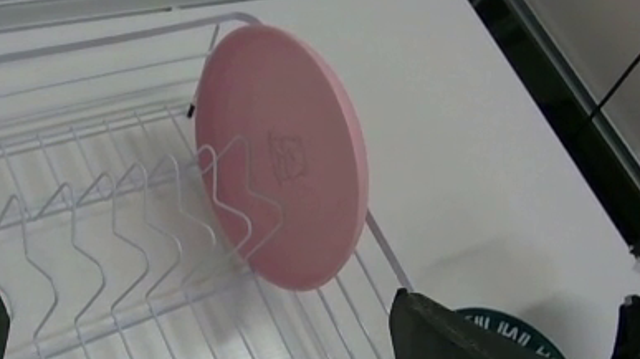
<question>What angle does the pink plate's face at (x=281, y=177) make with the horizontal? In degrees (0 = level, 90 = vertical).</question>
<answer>85 degrees</answer>
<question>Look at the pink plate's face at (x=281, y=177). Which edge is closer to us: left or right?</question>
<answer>right</answer>
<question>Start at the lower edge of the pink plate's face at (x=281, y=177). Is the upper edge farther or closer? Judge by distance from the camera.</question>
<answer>closer</answer>
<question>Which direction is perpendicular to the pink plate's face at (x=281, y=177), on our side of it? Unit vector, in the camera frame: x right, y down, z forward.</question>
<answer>[-0.74, 0.18, -0.64]</answer>
